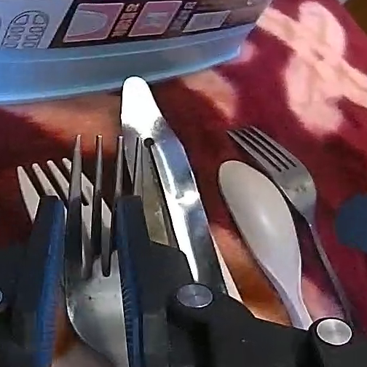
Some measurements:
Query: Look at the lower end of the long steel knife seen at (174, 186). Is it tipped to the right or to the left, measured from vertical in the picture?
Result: right
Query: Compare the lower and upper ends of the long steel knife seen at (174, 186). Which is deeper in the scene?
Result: upper
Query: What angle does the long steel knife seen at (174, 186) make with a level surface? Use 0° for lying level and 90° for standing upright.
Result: 3°
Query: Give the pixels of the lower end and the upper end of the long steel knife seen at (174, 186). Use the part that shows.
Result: (221, 293) and (126, 79)
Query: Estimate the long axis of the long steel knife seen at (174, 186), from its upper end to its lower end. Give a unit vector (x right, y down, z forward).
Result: [0.40, 0.87, -0.28]
